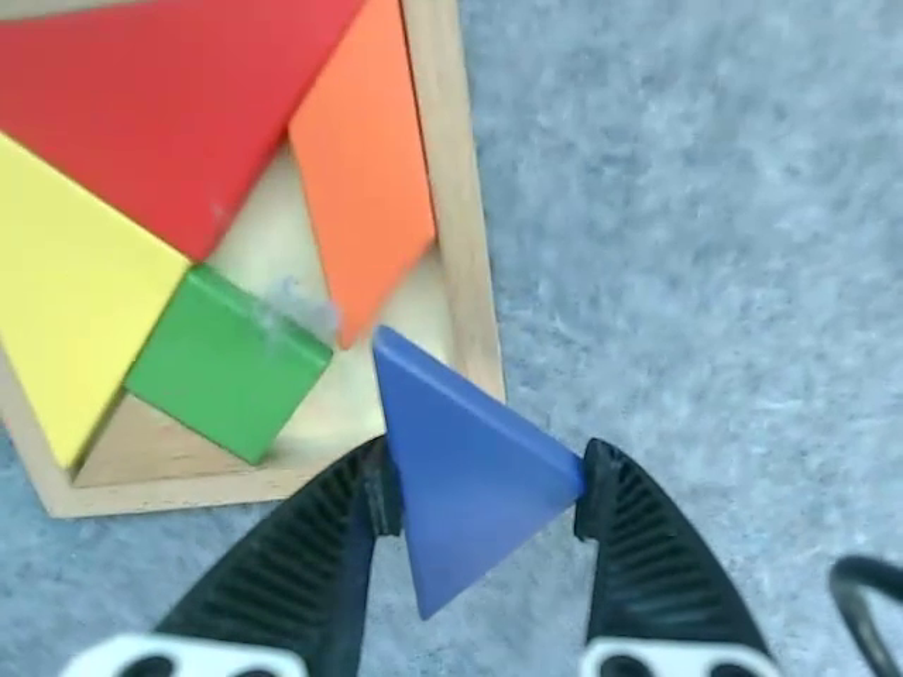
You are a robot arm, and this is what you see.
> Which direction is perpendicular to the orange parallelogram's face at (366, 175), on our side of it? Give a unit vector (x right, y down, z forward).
x=-0.03, y=0.38, z=-0.92
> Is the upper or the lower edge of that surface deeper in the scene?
lower
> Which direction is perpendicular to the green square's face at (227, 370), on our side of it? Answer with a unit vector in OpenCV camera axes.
x=-0.05, y=0.38, z=-0.92
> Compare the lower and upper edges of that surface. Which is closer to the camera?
upper
